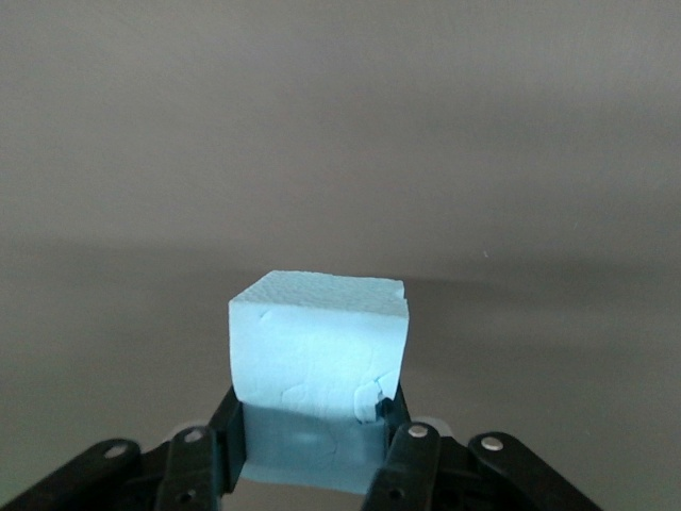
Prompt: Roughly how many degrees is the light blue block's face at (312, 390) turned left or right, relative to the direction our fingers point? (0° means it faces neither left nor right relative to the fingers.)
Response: left by 2 deg

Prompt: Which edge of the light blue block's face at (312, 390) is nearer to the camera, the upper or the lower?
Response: upper

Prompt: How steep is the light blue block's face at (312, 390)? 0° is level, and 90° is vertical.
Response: 4 deg

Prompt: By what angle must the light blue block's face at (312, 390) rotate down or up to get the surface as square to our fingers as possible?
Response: turn it up by 5 deg

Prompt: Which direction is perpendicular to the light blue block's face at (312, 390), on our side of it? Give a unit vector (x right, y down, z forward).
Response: [-0.04, 0.17, -0.98]

